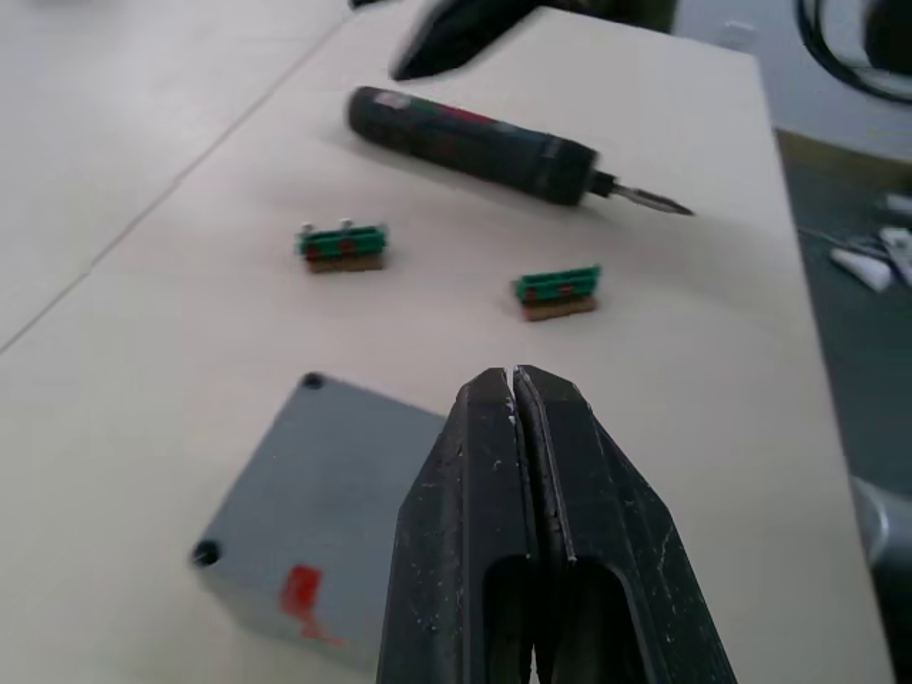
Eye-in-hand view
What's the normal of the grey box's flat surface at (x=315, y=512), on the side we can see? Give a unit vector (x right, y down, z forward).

[0.12, -0.65, -0.75]

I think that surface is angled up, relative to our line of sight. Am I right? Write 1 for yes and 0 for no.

1

